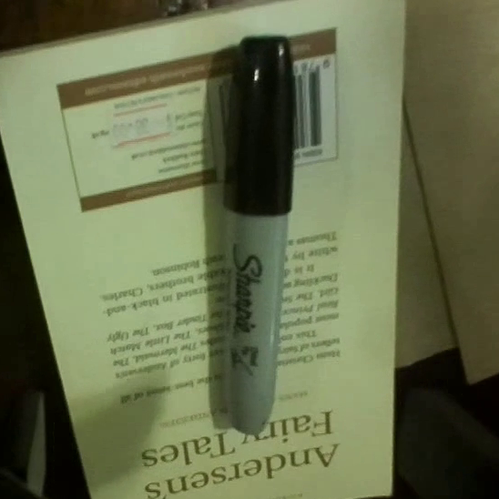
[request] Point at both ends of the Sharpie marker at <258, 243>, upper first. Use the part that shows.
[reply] <264, 35> and <252, 435>
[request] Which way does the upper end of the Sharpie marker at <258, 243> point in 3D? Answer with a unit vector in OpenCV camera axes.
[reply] x=0.01, y=-0.94, z=-0.35
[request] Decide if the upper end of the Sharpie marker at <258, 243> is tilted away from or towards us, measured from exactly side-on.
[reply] Towards
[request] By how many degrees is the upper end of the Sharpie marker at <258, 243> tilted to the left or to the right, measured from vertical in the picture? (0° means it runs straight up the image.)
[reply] 2° right
